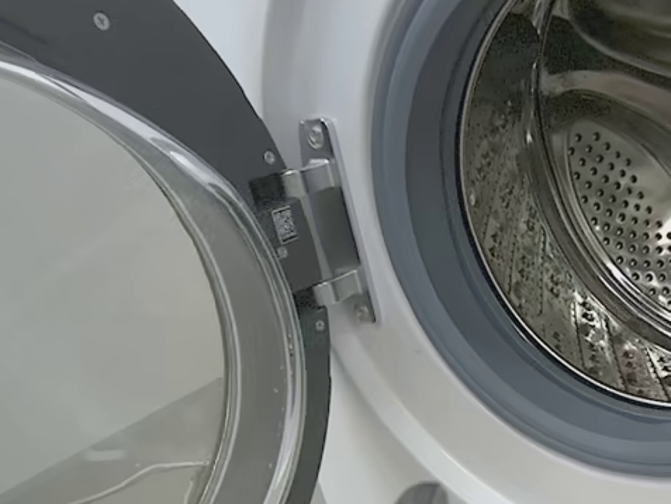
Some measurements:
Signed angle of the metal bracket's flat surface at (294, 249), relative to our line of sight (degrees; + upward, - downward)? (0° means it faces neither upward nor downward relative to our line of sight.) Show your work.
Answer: Normal (right, down, forward): x=0.63, y=0.02, z=-0.78
Result: -1
